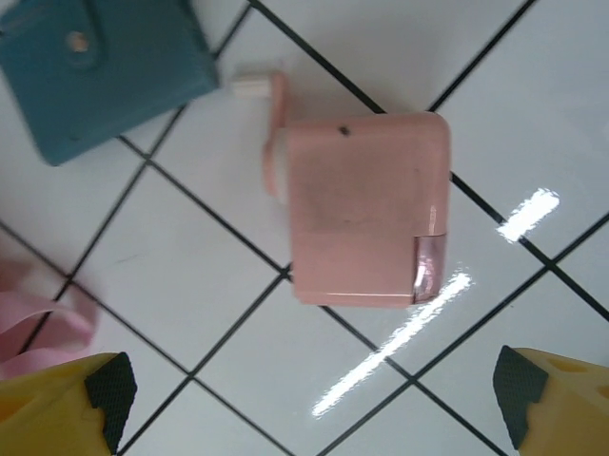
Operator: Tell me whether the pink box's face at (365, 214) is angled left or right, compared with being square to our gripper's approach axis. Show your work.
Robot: Normal (right, down, forward): (-0.15, 0.22, -0.96)
Fingers: (0.00, -0.44, 0.90)
Result: left
